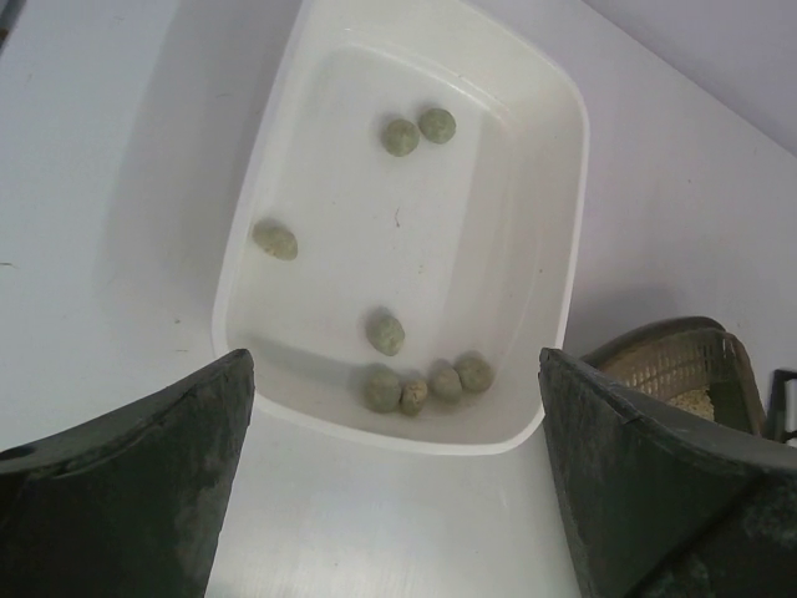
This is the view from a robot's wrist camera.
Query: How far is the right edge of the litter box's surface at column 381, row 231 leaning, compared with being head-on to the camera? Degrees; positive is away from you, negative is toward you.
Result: 23
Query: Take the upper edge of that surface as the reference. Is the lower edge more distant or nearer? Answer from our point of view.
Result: Nearer
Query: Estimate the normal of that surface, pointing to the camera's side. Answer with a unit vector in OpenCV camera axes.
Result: [0.41, -0.09, -0.91]
